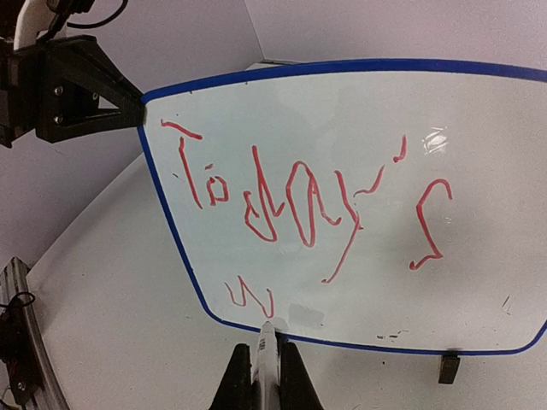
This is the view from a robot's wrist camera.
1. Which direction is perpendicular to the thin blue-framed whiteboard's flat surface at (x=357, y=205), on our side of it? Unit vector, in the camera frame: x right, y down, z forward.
[-0.32, 0.50, -0.81]
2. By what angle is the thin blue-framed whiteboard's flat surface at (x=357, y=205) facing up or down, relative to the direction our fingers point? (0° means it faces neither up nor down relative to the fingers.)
Down by 6°.
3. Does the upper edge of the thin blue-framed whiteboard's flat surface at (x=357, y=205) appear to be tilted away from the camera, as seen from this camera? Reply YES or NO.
NO
